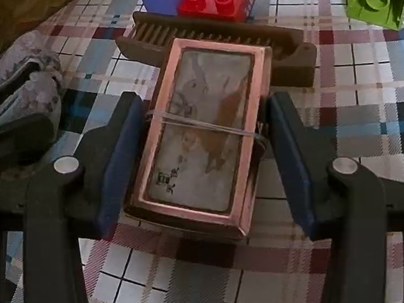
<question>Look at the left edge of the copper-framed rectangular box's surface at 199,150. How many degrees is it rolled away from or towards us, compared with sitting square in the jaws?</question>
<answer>Away by 8°</answer>
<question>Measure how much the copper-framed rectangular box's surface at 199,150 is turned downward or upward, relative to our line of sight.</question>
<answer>Up by 17°</answer>
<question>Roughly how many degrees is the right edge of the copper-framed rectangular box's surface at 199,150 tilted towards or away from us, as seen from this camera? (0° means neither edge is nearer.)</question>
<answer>Towards by 9°</answer>
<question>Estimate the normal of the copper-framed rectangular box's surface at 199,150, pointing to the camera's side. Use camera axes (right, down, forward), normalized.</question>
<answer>x=-0.15, y=-0.28, z=-0.95</answer>
